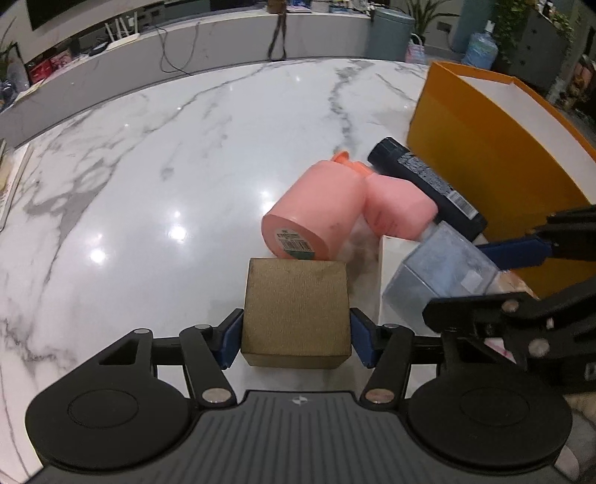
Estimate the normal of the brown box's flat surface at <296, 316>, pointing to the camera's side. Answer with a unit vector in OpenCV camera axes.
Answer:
(0.02, -0.55, -0.84)
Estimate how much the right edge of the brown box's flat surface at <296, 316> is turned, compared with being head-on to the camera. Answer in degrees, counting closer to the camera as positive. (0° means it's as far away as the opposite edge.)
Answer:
-1
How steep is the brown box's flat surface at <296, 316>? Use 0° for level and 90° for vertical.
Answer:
1 deg
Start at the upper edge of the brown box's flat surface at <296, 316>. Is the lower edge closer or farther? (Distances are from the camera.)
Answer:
Closer
